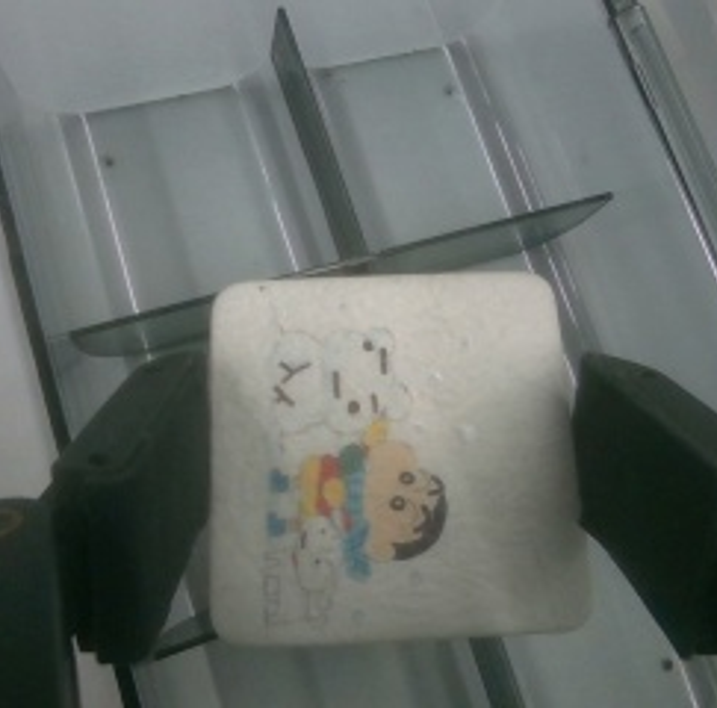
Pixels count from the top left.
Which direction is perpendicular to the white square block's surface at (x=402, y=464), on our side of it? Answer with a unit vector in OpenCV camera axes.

[0.06, -0.18, -0.98]

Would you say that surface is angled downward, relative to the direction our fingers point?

no

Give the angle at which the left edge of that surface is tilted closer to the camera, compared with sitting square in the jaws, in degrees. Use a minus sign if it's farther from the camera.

1

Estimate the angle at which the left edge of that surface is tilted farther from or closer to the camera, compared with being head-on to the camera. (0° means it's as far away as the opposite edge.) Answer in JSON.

{"direction": "closer", "degrees": 7}

